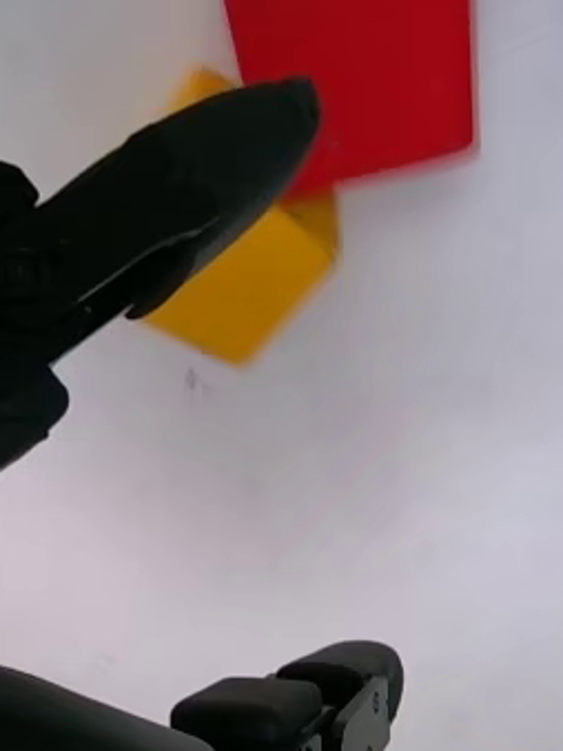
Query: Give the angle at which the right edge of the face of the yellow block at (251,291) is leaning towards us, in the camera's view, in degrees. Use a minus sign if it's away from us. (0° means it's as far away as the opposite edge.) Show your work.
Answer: Normal (right, down, forward): [0.01, 0.71, -0.71]
Result: 0
